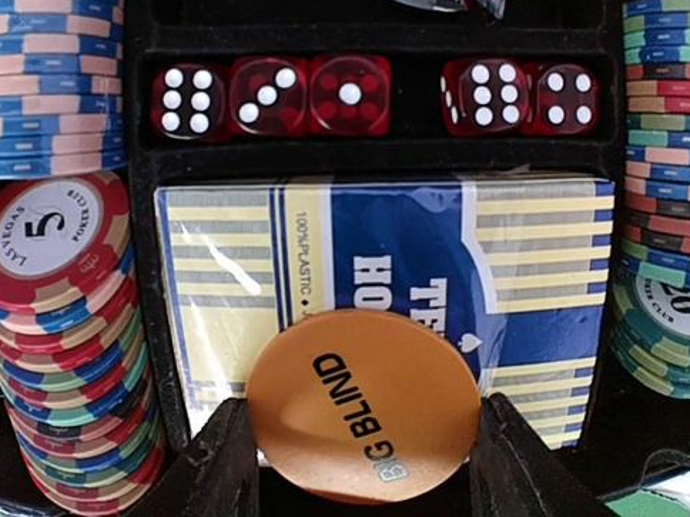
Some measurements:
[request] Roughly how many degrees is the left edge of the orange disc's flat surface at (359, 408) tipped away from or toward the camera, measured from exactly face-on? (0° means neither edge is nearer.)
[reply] away by 2 degrees
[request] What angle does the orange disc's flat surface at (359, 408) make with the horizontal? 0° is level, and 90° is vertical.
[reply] 3 degrees
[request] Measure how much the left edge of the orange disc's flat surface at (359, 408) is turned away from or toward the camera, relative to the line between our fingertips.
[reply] away by 2 degrees
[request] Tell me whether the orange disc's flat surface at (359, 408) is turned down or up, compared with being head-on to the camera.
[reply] down
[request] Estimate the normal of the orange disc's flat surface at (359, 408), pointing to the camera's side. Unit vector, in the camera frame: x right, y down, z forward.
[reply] (-0.06, 0.25, -0.97)
